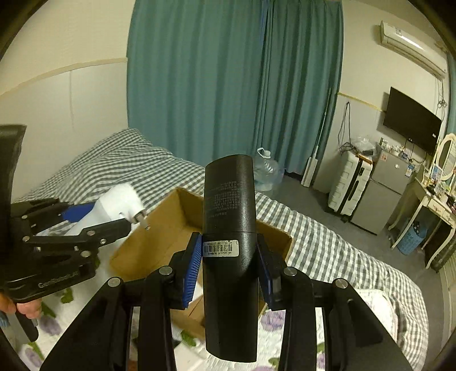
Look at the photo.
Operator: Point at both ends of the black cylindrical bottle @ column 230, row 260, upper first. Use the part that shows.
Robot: column 228, row 154 and column 231, row 362
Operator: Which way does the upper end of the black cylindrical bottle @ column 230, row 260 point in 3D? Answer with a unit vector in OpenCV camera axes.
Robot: (-0.01, -0.92, 0.39)
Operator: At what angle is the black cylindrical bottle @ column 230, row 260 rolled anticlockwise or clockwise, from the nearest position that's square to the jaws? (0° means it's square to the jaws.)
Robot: 1° anticlockwise.
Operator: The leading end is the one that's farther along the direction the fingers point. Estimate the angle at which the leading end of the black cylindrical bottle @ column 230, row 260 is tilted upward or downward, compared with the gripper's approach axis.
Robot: 54° upward.
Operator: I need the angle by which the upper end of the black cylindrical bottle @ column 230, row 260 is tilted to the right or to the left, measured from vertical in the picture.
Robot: 1° to the left.
